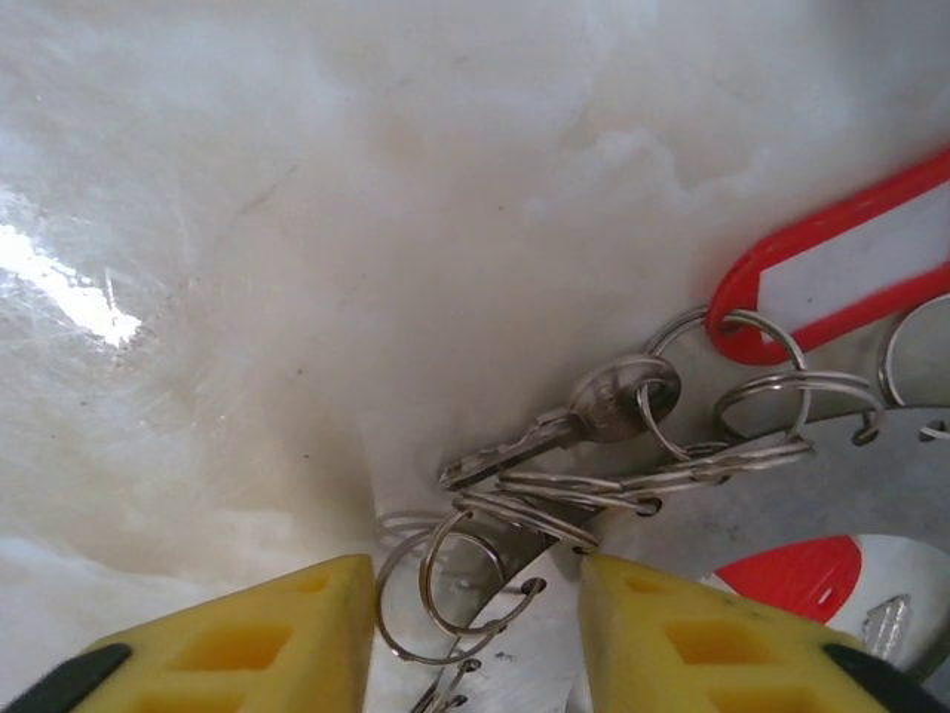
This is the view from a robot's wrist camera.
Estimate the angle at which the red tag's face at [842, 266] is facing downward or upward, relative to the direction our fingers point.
down by 5°
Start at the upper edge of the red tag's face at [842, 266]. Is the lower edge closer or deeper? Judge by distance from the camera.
deeper
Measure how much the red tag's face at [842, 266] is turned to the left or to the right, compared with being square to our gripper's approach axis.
right by 8°
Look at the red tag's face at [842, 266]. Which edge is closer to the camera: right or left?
left
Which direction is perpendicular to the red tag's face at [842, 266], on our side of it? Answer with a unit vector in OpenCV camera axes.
[0.14, 0.49, -0.86]
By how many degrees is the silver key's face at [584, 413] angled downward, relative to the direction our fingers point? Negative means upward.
1
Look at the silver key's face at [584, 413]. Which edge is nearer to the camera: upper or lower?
upper
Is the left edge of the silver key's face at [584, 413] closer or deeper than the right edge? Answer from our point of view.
closer
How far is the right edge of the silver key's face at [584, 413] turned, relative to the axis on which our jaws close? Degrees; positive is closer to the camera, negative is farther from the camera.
-6
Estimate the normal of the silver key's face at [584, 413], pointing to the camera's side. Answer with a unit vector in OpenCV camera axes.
[0.11, 0.44, -0.89]
